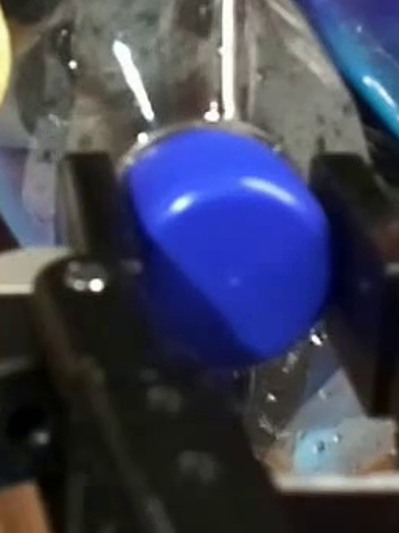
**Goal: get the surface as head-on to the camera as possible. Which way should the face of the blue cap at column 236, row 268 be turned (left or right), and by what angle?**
turn it left by 14 deg

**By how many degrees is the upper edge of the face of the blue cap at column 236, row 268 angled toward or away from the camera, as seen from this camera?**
toward the camera by 18 deg

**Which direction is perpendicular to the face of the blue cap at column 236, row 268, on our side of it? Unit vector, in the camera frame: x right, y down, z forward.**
(0.21, 0.29, -0.93)

